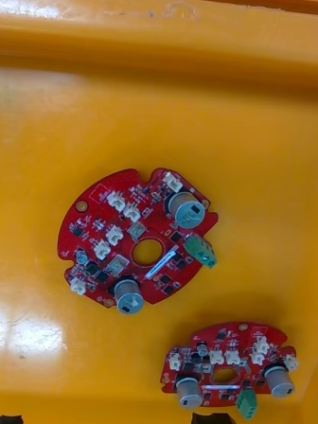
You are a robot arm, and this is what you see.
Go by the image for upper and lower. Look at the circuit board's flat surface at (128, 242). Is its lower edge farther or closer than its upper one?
Farther
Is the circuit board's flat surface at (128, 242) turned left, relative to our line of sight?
No
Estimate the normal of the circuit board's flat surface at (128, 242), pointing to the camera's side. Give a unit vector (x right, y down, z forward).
[0.27, 0.40, -0.87]
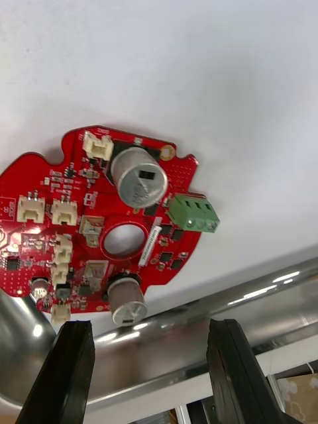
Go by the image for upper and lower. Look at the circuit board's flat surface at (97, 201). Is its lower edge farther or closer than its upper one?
Farther
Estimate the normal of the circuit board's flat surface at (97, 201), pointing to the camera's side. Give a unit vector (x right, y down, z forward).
[0.35, 0.50, -0.79]
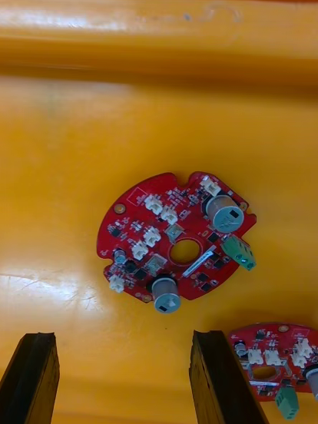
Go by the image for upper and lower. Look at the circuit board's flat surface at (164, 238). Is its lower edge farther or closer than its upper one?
Farther
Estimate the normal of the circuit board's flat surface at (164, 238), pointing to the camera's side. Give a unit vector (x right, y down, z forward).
[0.16, 0.47, -0.87]
